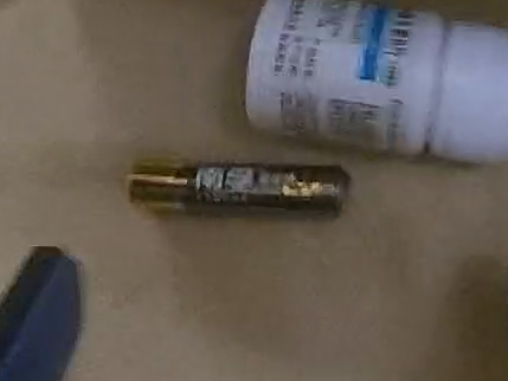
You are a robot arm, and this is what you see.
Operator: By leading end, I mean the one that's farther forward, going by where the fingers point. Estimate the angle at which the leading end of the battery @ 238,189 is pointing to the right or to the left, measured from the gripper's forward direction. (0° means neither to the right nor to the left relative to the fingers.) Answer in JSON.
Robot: {"direction": "left", "degrees": 75}
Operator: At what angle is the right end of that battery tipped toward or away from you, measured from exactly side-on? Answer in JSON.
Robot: {"direction": "toward", "degrees": 21}
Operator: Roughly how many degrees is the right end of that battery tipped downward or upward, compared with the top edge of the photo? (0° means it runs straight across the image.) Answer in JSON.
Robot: {"direction": "down", "degrees": 2}
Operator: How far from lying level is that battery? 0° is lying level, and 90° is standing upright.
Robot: 1 degree
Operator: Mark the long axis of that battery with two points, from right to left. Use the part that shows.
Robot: 349,193 and 127,184
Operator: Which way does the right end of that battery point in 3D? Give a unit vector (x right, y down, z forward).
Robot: x=0.94, y=0.04, z=-0.33
